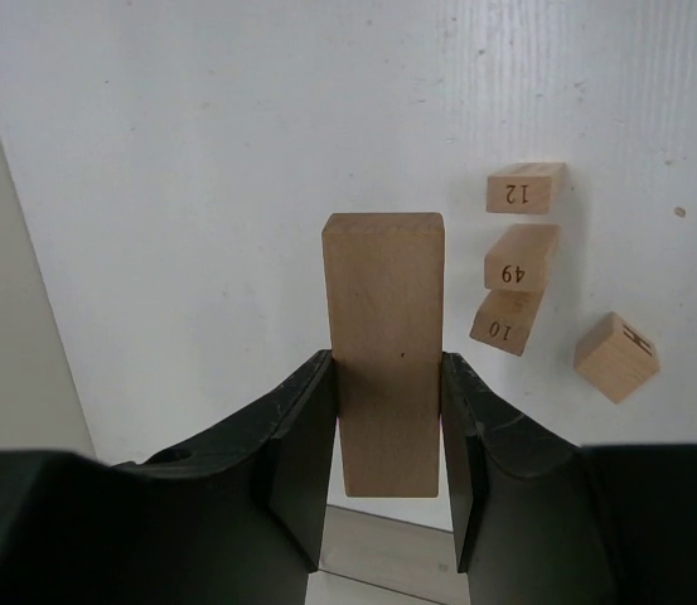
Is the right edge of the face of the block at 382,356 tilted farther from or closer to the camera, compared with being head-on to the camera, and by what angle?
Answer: 6 degrees closer to the camera
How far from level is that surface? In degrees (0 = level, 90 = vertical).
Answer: 18 degrees
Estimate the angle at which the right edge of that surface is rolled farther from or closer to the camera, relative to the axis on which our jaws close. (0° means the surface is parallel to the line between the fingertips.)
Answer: 3 degrees closer to the camera
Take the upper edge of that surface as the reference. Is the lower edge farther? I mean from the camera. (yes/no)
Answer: yes
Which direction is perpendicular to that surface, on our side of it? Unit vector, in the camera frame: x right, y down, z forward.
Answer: [-0.16, 0.42, -0.89]
